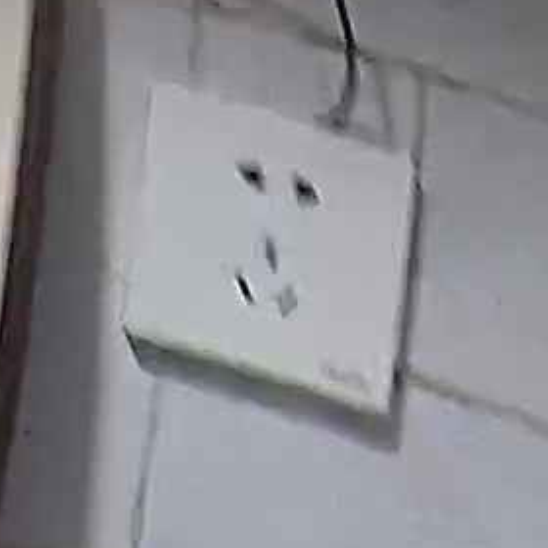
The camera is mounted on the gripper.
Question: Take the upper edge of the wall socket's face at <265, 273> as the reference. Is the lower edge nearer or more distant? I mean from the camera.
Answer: Nearer

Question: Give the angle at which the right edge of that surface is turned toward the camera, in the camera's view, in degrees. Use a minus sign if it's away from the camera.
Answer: -7

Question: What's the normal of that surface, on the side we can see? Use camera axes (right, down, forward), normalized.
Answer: x=0.12, y=-0.20, z=-0.97

